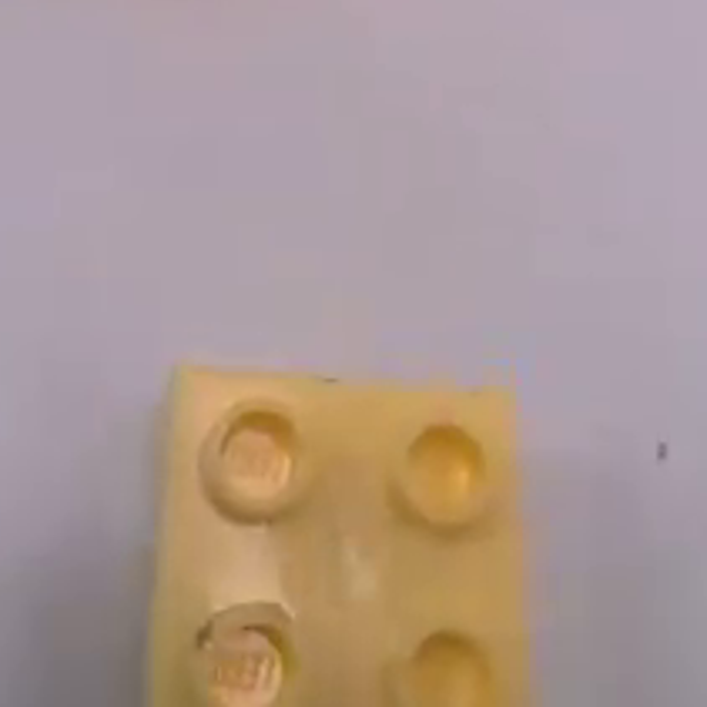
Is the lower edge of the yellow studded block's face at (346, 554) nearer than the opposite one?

Yes.

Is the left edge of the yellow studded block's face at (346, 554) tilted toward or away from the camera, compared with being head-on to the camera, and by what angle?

Toward by 13 degrees.

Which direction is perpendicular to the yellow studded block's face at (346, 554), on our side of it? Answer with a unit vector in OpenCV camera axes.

(0.22, -0.29, -0.93)

